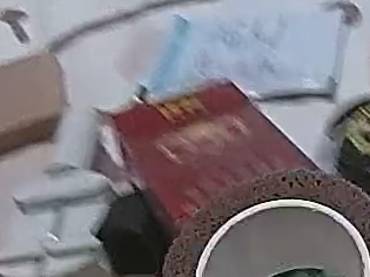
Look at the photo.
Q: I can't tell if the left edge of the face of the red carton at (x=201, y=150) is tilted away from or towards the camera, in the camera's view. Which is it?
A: Away from the camera
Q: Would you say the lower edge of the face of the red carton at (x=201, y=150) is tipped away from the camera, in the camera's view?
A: No
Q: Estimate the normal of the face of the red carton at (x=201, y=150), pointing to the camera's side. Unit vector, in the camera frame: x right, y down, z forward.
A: x=-0.16, y=-0.84, z=-0.52
